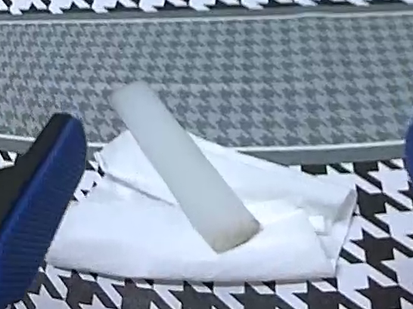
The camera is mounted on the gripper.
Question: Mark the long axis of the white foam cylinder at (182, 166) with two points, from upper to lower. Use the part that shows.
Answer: (126, 84) and (243, 244)

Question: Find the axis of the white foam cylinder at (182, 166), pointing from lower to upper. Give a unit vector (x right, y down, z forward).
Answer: x=-0.50, y=-0.64, z=0.58

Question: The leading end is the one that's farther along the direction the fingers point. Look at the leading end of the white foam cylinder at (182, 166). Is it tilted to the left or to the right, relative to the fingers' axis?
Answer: Left.

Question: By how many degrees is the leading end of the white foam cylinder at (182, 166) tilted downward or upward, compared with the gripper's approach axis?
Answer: Up by 15 degrees.

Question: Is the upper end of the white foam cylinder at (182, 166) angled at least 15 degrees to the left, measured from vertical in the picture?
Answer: Yes.

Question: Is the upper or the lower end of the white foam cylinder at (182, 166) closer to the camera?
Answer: Lower.

